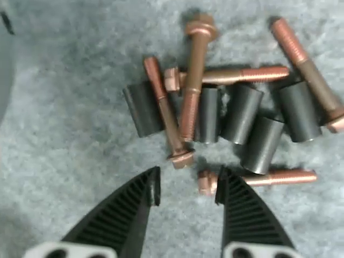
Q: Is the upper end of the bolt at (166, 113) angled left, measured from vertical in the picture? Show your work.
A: Ends: upper (148, 57); lower (183, 167)
Result: yes
